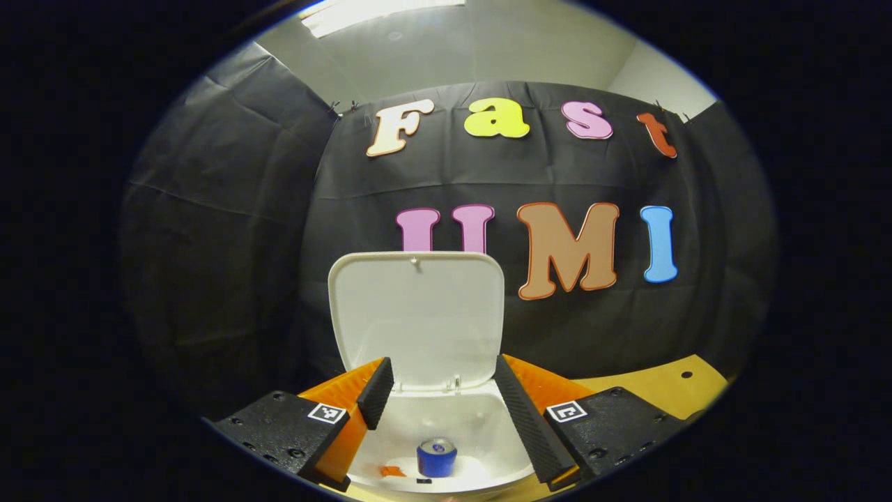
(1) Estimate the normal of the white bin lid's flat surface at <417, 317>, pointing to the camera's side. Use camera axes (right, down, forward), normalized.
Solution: [0.06, 0.02, -1.00]
